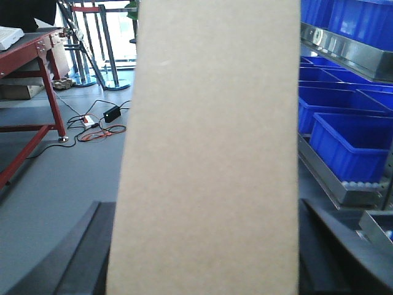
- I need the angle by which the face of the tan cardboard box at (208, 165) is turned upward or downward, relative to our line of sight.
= 6 deg up
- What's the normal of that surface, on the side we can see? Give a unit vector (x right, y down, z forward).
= x=-0.02, y=-0.17, z=-0.99
